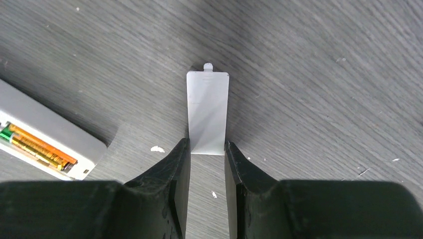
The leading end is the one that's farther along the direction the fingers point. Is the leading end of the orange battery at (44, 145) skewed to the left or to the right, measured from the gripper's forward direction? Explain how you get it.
Ends: left (8, 125); right (76, 163)
Axis, right to left (right, down, forward): (-0.76, -0.59, -0.29)
Fingers: (0.01, -0.77, 0.64)
Result: Left
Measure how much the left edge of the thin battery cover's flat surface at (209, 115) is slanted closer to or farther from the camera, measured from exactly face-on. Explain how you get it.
Normal (right, down, forward): (-0.02, 0.56, -0.83)
Result: Farther by 2°
